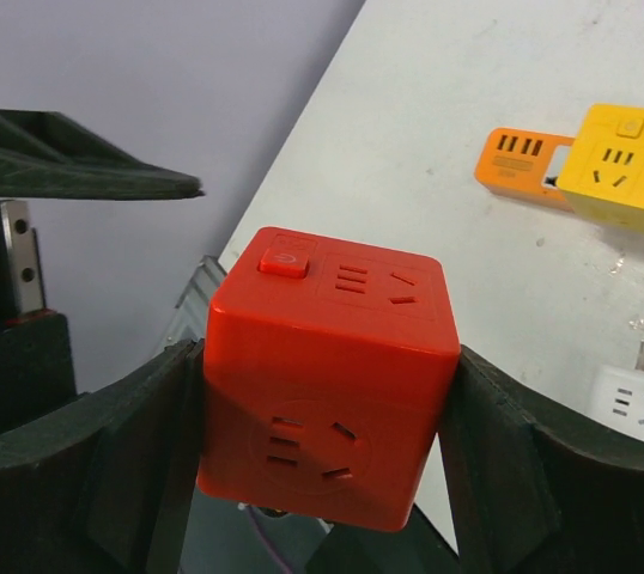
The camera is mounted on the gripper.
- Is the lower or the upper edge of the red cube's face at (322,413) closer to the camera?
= Upper.
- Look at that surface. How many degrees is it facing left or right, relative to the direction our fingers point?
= 5 deg left.
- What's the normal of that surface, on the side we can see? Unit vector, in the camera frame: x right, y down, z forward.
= (-0.08, 0.39, -0.92)
